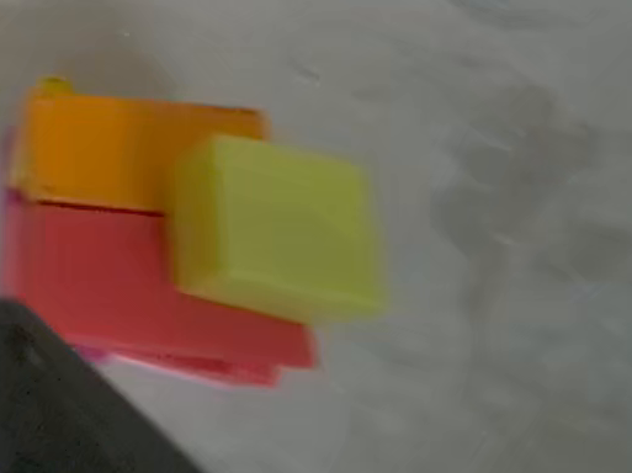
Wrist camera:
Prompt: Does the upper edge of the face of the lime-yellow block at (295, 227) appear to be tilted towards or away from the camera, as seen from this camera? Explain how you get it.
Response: Normal (right, down, forward): x=0.42, y=-0.19, z=-0.89
Result: Away from the camera.

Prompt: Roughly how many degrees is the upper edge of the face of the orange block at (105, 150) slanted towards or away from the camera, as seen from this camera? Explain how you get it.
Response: Normal (right, down, forward): x=0.39, y=-0.23, z=-0.89
Result: Away from the camera by 17°.

